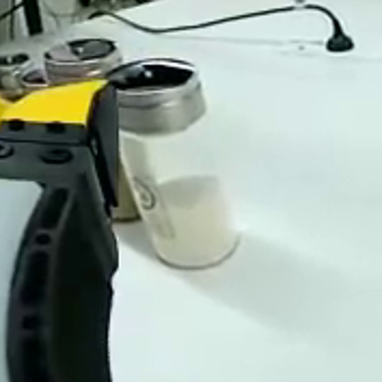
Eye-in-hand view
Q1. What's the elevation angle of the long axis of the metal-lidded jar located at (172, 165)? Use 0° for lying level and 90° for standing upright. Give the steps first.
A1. Ends: upper (154, 60); lower (200, 267)
Axis, lower to upper (right, down, forward): (-0.14, -0.82, -0.55)
Up: (-0.19, -0.80, -0.57)
Result: 86 deg

